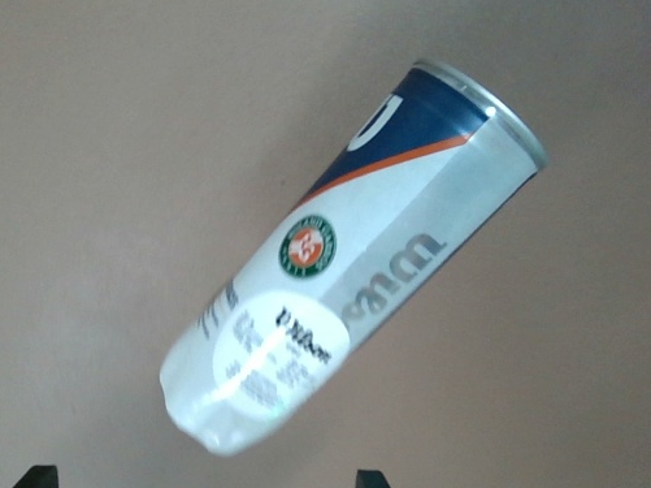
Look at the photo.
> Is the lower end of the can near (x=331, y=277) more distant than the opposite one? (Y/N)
Y
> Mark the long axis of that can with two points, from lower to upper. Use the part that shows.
(x=190, y=437) and (x=492, y=94)
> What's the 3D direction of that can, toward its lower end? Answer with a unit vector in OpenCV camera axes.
(-0.64, 0.76, 0.15)
